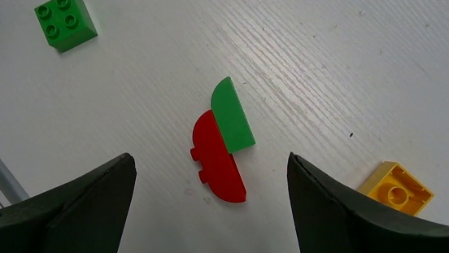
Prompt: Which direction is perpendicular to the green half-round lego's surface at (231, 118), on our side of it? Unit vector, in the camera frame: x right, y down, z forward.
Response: x=-0.10, y=-0.04, z=-0.99

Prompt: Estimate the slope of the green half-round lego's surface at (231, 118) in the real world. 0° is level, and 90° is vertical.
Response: 1°

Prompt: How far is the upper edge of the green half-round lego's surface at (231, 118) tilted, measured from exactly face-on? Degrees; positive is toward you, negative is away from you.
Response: -4

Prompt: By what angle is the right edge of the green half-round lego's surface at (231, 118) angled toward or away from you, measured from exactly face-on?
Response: 4° toward

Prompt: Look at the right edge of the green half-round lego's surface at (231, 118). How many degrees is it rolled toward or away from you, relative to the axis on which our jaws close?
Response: 6° toward

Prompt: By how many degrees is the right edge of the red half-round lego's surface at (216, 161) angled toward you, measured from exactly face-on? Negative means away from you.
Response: 8

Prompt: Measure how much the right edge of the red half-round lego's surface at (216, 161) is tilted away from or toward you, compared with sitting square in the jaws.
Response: 6° toward

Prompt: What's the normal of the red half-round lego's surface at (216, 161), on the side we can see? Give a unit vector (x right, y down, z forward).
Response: x=-0.11, y=-0.03, z=-0.99

